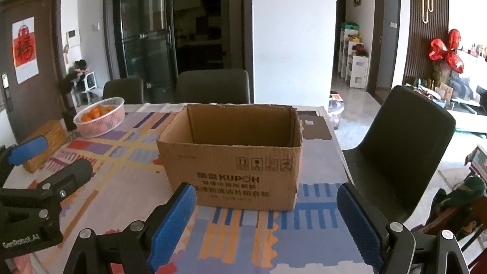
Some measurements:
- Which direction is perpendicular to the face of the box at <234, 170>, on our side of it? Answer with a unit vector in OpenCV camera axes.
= (-0.16, 0.54, -0.82)
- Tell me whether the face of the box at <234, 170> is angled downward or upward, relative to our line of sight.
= Down
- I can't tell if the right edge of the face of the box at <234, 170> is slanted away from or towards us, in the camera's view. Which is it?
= Towards
